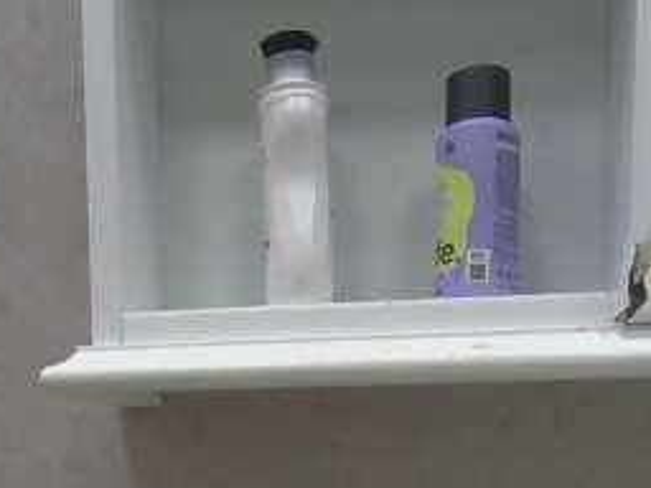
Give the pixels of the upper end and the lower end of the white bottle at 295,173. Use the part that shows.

290,31 and 299,302

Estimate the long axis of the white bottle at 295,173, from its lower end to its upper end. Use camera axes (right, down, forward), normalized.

(-0.04, -0.96, 0.28)

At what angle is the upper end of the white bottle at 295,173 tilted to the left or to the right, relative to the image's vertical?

left by 2 deg

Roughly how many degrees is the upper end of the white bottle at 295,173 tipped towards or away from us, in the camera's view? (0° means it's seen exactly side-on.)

away by 20 deg

